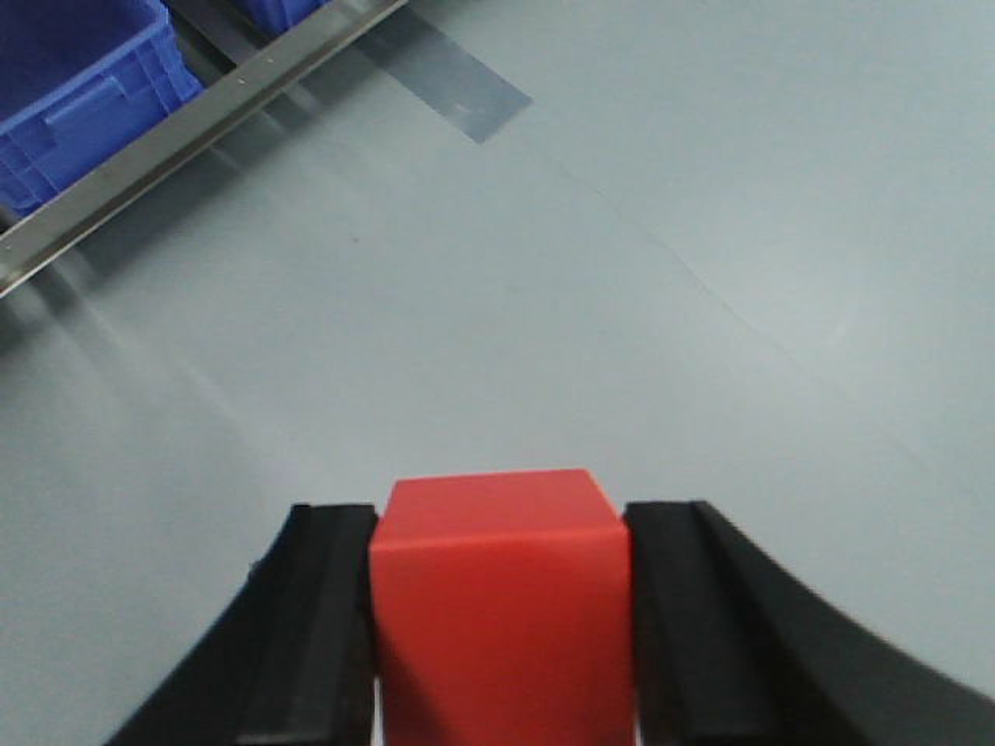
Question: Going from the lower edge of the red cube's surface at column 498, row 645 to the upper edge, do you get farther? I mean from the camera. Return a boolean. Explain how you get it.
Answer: Normal (right, down, forward): x=0.05, y=0.29, z=-0.95
Result: false

